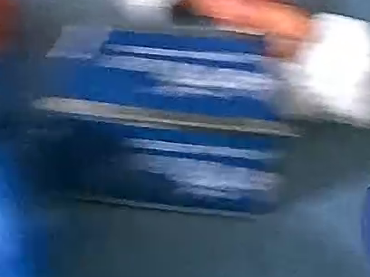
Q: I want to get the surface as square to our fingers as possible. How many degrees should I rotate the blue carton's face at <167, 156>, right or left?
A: Turn it right by 6°
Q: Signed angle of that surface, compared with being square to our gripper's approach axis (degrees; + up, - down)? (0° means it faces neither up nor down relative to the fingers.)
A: -4
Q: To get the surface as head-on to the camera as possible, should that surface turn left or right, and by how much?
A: Turn it right by 6°
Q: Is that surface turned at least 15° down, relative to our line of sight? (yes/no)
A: Yes
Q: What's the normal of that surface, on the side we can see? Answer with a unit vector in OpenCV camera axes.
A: [-0.06, 0.50, -0.87]
